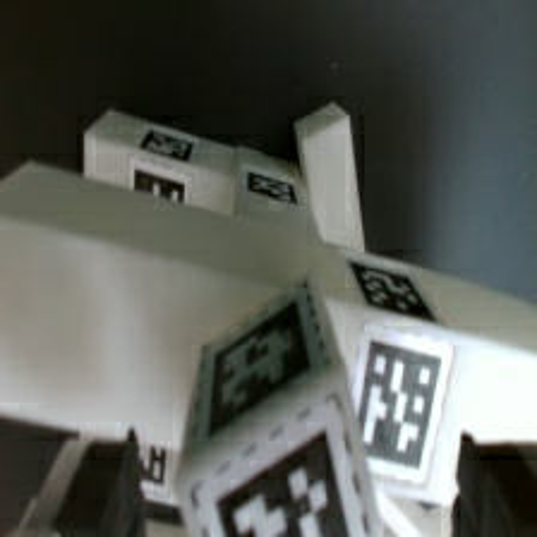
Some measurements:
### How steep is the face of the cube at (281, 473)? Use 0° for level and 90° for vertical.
4 degrees

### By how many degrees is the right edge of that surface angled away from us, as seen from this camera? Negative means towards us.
4

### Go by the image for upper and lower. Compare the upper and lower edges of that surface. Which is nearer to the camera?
the upper edge

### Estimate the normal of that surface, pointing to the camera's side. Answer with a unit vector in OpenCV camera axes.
(0.02, 0.28, -0.96)

